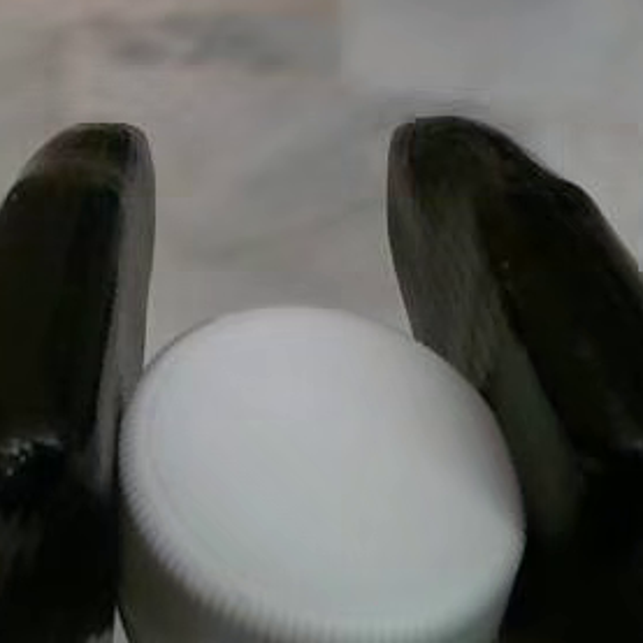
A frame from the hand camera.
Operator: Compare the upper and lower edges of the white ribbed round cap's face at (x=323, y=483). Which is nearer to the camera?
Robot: the lower edge
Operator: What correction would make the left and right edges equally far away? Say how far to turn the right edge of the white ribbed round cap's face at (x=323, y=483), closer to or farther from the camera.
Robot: turn it 7 degrees closer to the camera
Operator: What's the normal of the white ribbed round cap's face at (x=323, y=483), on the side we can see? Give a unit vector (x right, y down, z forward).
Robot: [0.10, -0.64, -0.76]
